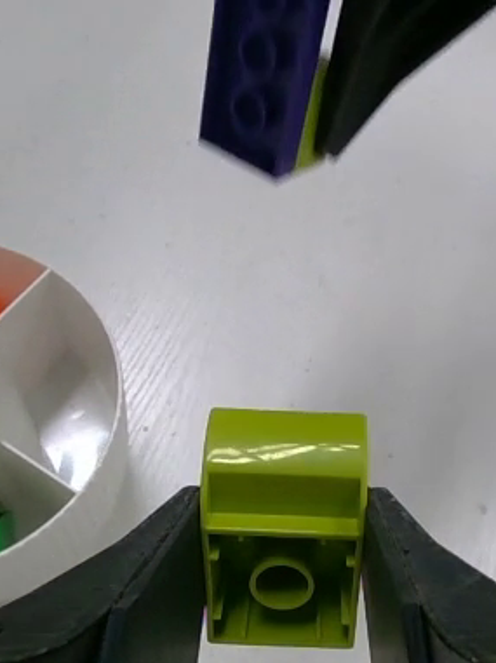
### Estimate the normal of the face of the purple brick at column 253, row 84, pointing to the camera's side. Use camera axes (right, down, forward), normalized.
(-0.59, 0.38, -0.71)

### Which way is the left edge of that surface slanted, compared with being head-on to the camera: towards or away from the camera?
away from the camera

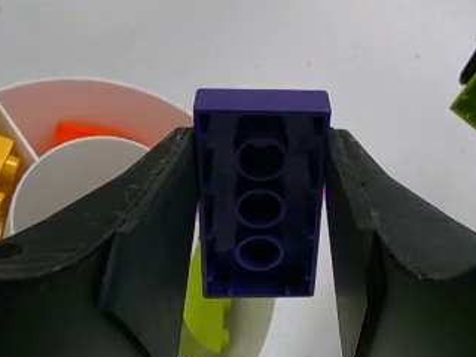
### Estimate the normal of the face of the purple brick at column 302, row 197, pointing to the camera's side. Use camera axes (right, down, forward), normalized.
(-0.03, 0.60, -0.80)

